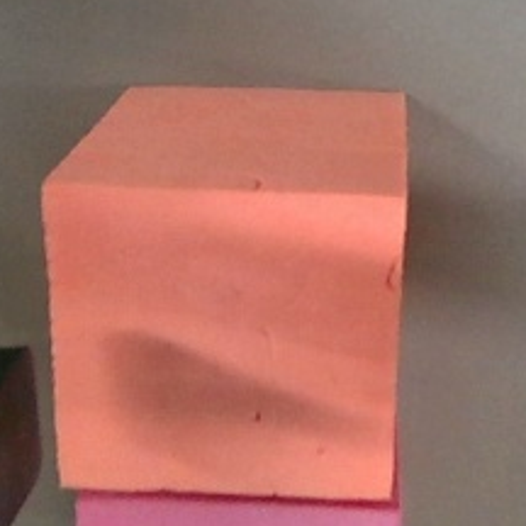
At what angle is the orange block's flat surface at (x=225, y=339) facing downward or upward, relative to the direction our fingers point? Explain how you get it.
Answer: Normal (right, down, forward): (-0.14, 0.44, -0.89)
Fingers: (0.11, -0.36, 0.93)
Result: 5° down
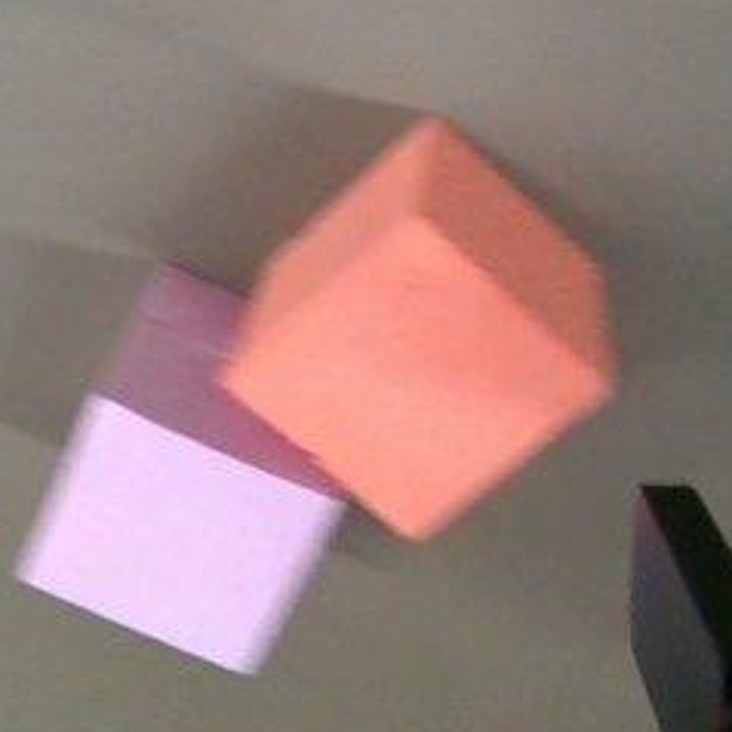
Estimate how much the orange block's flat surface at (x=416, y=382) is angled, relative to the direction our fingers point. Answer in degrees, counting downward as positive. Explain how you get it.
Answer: Normal (right, down, forward): (-0.11, 0.52, -0.85)
Fingers: (0.00, -0.31, 0.95)
Result: 13
